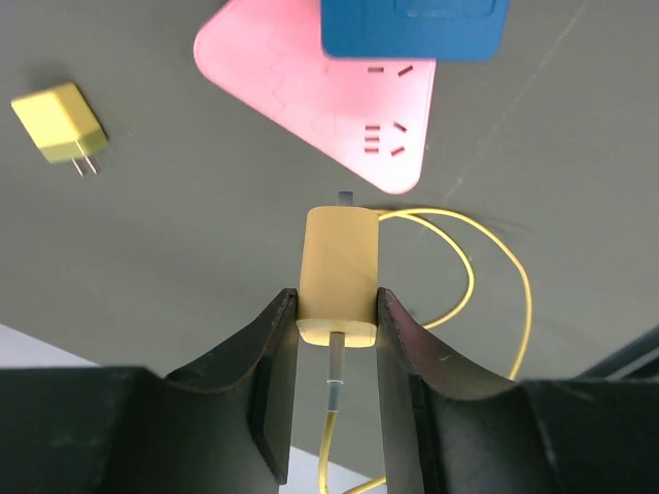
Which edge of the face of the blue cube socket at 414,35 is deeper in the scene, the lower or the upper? lower
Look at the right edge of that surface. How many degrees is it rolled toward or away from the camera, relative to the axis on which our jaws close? toward by 3°
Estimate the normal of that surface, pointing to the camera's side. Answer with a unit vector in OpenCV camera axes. x=-0.07, y=0.65, z=-0.76
